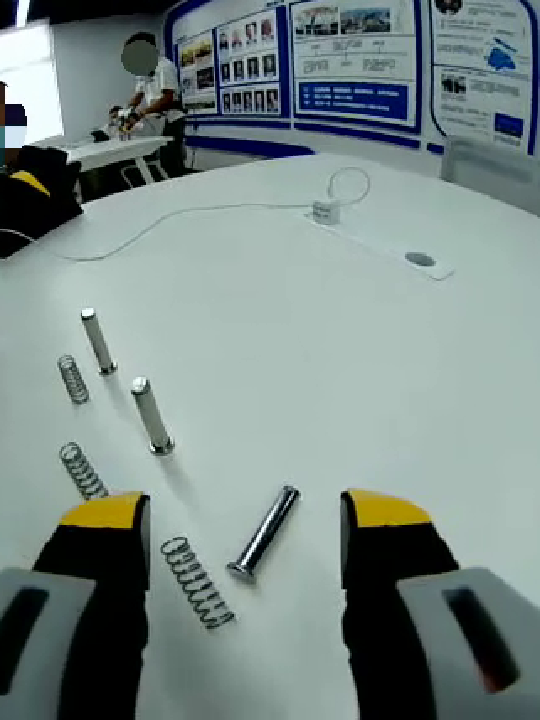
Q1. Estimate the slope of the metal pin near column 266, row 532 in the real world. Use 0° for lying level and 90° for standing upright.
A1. 2 degrees

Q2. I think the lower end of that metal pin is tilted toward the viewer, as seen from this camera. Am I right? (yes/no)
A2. yes

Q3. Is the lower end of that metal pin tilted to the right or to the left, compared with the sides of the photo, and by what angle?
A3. left by 31 degrees

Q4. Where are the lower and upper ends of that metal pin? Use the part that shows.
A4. column 238, row 576 and column 292, row 487

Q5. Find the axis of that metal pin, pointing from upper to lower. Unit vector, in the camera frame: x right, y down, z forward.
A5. [-0.44, 0.57, -0.69]

